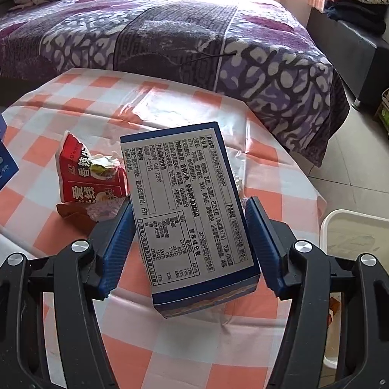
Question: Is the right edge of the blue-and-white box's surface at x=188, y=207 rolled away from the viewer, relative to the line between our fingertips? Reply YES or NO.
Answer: YES

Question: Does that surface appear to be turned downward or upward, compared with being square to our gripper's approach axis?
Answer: up

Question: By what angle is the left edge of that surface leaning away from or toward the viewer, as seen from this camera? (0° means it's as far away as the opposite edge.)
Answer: 8° toward

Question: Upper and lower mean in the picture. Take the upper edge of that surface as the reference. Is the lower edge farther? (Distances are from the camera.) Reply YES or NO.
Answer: NO

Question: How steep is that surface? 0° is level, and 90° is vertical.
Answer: 21°

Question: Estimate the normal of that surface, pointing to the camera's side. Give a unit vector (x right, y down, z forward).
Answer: [0.15, -0.24, -0.96]

